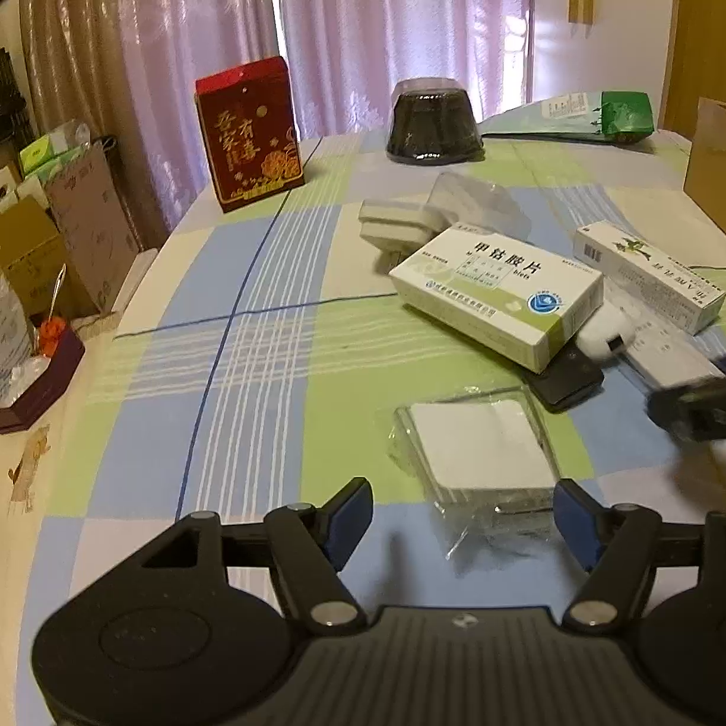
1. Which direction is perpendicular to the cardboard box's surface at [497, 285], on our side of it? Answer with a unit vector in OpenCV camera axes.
x=-0.34, y=-0.62, z=-0.71
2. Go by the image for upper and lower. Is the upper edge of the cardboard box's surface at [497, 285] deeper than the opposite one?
Yes.
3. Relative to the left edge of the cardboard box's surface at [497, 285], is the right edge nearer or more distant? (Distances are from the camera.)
Nearer.
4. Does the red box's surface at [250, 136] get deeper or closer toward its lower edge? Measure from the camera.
Deeper.
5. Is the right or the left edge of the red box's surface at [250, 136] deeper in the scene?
Right.
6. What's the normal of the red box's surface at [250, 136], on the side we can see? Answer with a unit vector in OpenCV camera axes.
x=0.43, y=0.57, z=-0.70
